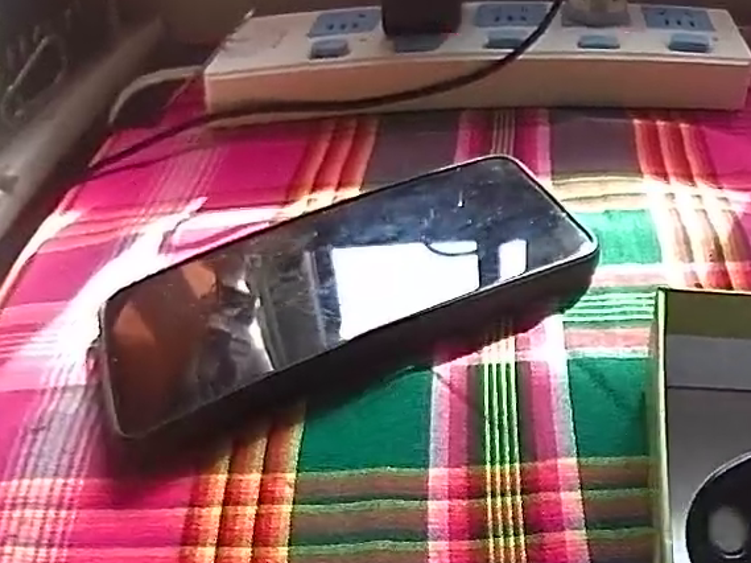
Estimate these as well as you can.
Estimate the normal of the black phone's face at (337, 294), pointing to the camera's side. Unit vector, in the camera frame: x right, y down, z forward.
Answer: (-0.14, -0.78, -0.61)
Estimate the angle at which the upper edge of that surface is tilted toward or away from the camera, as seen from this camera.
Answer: 52 degrees away from the camera
